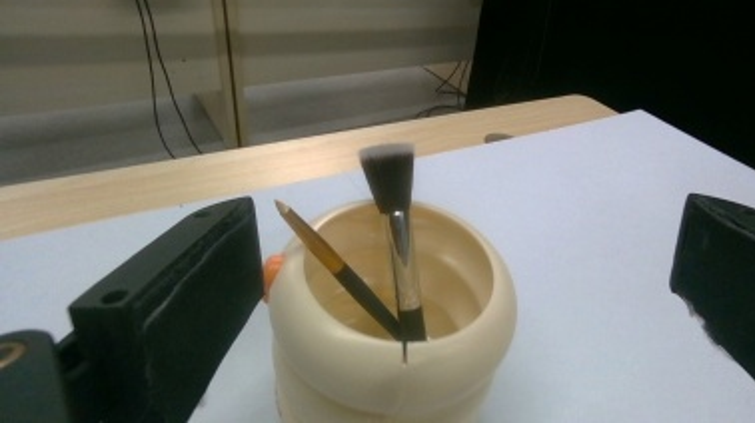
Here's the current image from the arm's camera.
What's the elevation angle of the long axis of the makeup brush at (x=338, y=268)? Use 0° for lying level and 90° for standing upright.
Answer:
47 degrees
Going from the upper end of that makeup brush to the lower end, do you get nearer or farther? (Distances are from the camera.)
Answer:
farther
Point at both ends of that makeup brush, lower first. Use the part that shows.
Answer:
(x=401, y=335) and (x=276, y=200)
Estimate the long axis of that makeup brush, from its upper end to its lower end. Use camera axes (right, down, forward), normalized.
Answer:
(0.59, 0.72, 0.37)
